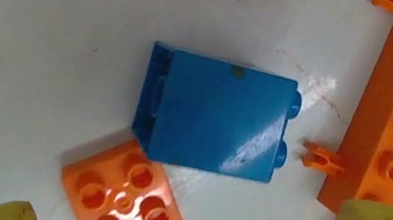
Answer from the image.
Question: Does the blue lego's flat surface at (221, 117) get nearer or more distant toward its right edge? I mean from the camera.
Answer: more distant

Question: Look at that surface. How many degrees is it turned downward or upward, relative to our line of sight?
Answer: 14 degrees down

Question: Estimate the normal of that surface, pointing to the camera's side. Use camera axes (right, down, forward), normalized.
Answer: (0.26, 0.22, -0.94)

